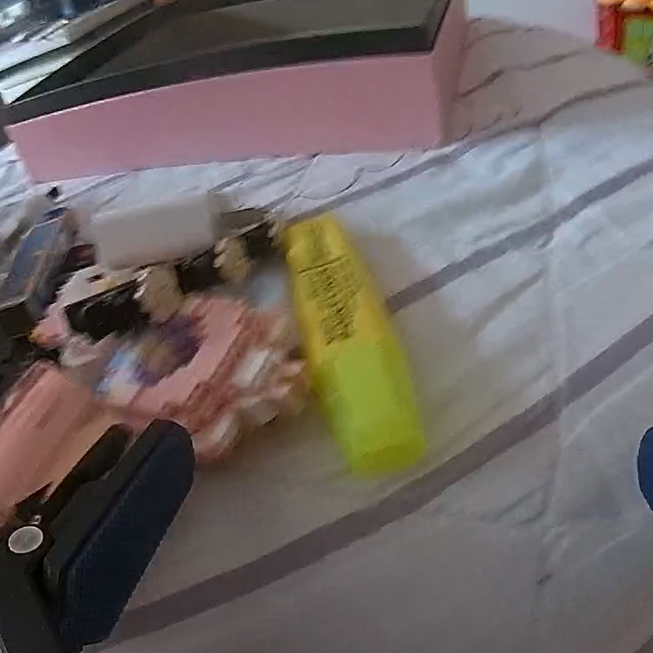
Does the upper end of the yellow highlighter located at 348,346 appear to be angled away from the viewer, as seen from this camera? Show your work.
Ends: upper 313,217; lower 386,473
Axis, lower to upper (right, down, forward): [-0.17, -0.67, 0.72]
Result: yes
